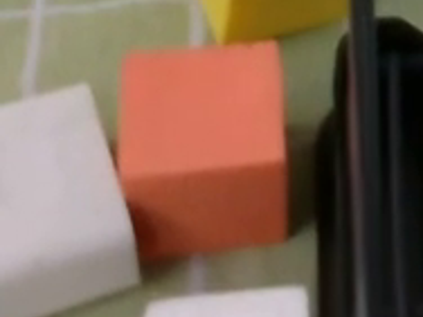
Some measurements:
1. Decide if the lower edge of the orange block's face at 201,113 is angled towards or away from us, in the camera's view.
Towards.
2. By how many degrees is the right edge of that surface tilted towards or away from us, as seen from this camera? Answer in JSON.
{"direction": "towards", "degrees": 9}
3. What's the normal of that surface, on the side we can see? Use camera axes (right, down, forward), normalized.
x=-0.13, y=-0.53, z=-0.84
